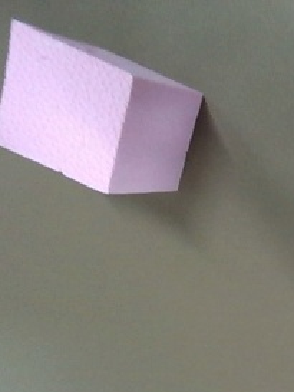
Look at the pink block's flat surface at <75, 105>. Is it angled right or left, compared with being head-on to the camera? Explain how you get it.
Normal (right, down, forward): (-0.54, 0.04, -0.84)
Result: left
